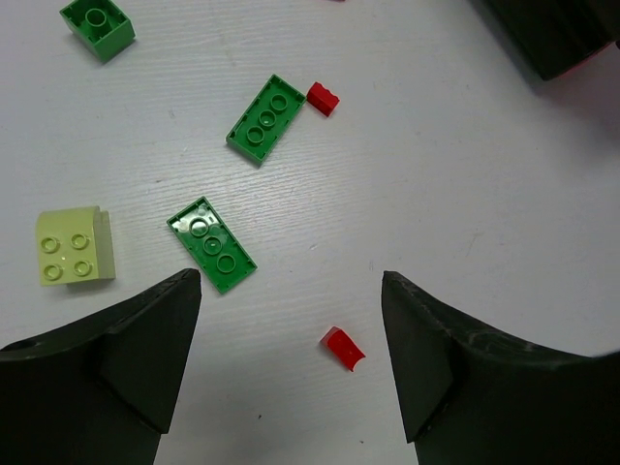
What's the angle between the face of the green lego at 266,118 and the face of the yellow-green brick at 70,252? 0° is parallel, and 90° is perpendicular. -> 3 deg.
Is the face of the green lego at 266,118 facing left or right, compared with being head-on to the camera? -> Right.
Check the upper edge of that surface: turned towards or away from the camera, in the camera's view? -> Away.
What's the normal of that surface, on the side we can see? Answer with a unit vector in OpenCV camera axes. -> x=0.26, y=-0.07, z=-0.96
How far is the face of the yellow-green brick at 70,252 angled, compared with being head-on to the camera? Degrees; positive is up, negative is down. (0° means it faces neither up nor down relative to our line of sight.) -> 5
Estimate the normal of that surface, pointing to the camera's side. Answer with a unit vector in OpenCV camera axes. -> x=0.27, y=-0.13, z=-0.95
